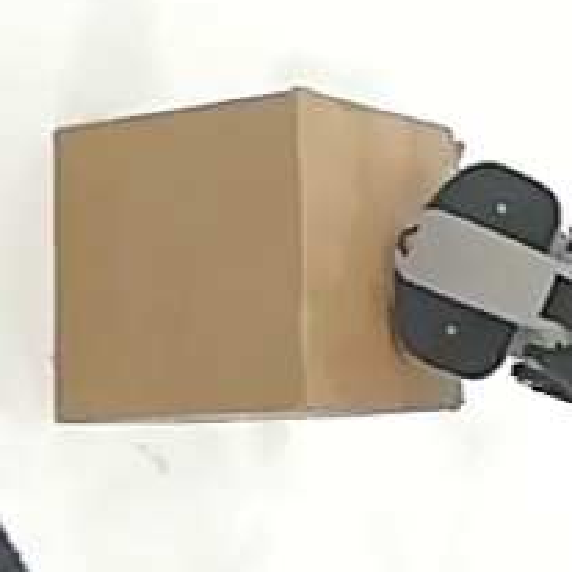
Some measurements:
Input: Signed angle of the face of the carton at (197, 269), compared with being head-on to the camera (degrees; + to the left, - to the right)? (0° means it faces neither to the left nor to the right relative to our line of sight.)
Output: 38
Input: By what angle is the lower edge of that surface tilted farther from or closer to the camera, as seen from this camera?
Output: 4 deg closer
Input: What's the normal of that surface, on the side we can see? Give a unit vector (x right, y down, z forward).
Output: (-0.56, -0.05, -0.83)
